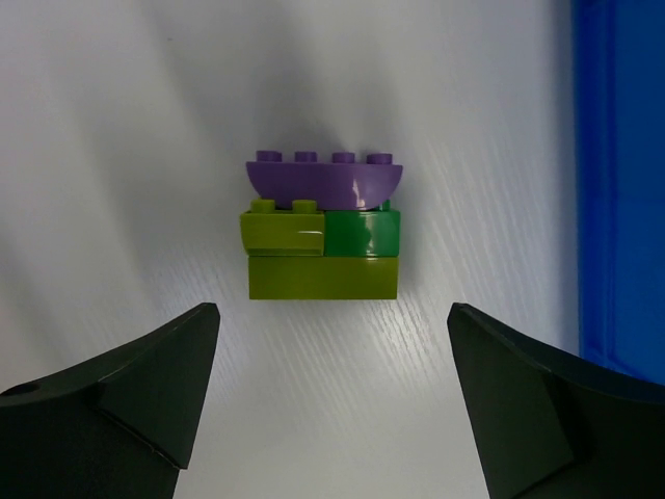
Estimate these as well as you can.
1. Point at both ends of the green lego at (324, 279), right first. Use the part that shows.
(398, 278) and (248, 280)
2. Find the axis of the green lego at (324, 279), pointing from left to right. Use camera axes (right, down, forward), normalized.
x=1.00, y=-0.01, z=0.06
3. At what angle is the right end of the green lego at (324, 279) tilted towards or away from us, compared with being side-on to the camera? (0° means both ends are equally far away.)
away from us by 2 degrees
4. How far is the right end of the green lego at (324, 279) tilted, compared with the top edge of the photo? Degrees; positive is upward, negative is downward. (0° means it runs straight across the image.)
1
